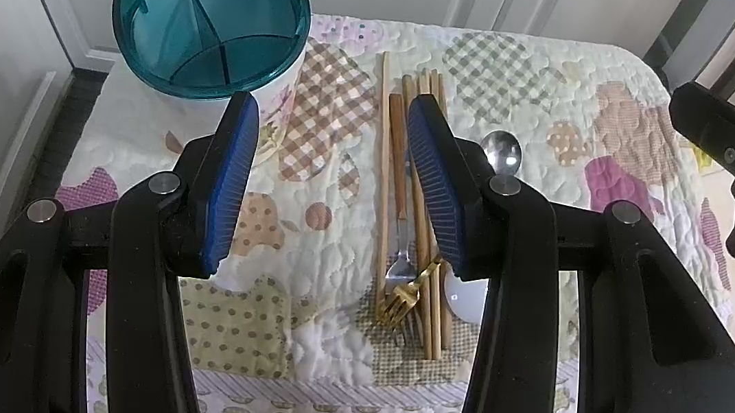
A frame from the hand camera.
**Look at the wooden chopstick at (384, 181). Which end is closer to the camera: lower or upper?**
the lower end

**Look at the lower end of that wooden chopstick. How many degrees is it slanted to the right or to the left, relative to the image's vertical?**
1 degree to the left

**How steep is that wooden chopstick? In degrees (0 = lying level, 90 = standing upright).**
2 degrees

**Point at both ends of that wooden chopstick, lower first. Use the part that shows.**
(380, 308) and (384, 51)

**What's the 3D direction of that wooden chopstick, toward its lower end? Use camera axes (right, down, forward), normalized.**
(-0.03, 0.94, -0.34)

